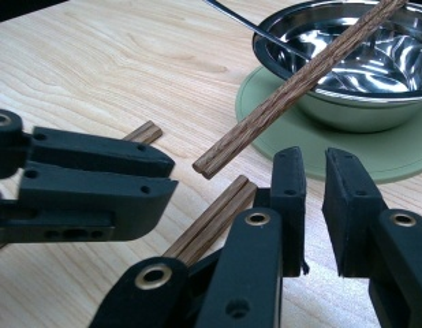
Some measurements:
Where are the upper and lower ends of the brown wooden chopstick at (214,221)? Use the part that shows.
(251,182) and (174,265)

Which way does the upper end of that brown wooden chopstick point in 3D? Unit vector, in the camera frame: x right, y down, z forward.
x=0.67, y=-0.63, z=0.39

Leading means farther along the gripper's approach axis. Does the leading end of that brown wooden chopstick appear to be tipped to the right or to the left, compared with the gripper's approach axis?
To the right.

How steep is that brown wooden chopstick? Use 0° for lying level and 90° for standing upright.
1 deg.

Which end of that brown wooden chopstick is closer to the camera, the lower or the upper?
The lower end.

